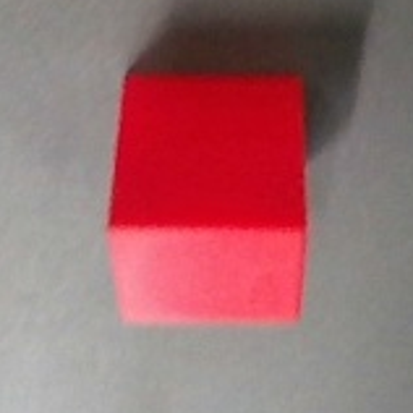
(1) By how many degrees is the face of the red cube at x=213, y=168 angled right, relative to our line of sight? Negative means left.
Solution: -1
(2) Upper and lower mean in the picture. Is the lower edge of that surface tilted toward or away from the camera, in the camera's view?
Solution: Toward
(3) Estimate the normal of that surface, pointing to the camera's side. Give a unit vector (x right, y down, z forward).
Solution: (-0.02, -0.59, -0.81)
